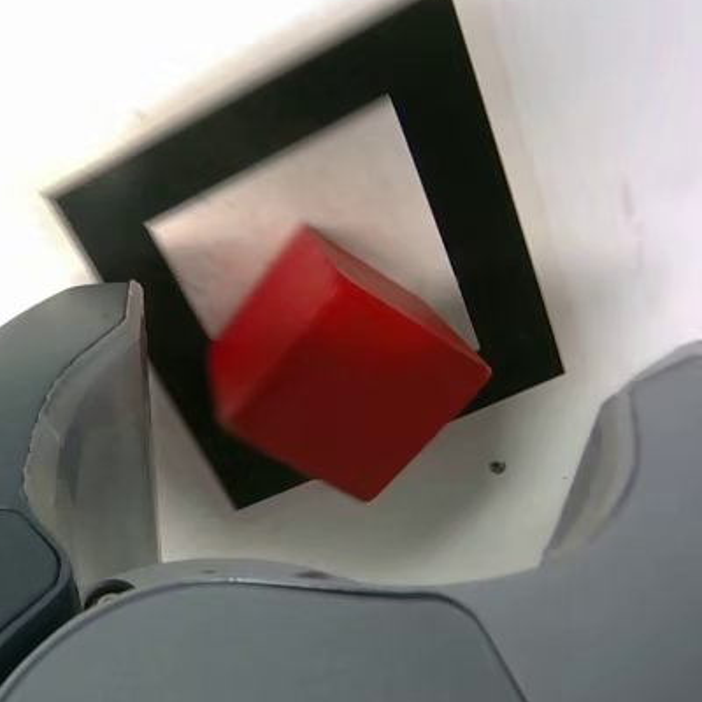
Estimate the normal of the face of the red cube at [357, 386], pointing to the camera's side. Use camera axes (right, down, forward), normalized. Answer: (0.23, 0.46, -0.86)
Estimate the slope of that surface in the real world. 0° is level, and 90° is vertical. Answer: 2 degrees.
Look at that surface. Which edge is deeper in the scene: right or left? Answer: The right edge.
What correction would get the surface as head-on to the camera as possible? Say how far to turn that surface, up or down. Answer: Turn it 31 degrees up.
